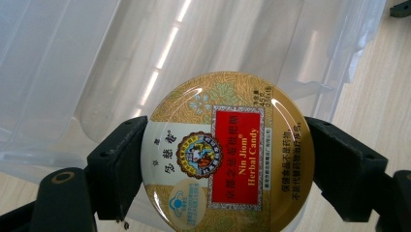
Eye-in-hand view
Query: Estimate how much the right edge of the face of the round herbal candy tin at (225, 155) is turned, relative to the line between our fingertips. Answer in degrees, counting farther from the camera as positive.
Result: -1
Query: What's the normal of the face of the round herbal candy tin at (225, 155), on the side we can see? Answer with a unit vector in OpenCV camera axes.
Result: (-0.01, -0.08, -1.00)
